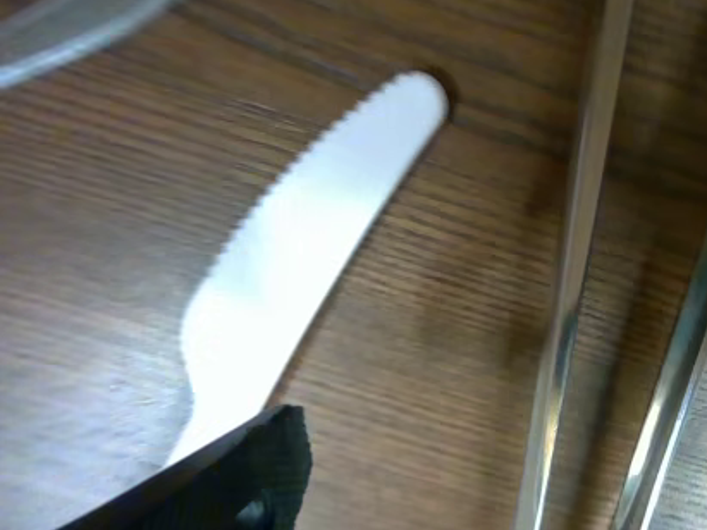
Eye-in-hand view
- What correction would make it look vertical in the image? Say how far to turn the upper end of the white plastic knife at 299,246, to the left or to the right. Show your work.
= Ends: upper 413,64; lower 166,463
Result: turn it to the left by 32°
